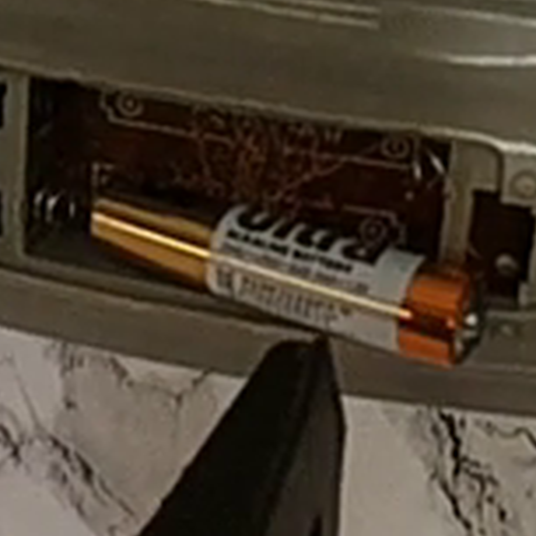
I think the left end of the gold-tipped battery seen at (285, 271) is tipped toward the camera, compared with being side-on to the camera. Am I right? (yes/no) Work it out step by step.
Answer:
Ends: left (90, 213); right (482, 319)
Axis, right to left (right, down, forward): [-0.92, -0.25, 0.29]
Result: no
